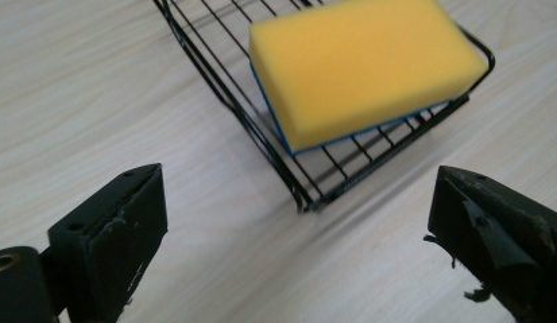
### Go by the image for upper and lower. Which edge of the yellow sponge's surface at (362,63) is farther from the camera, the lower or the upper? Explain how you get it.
Normal (right, down, forward): (0.07, -0.33, -0.94)
Result: The upper edge.

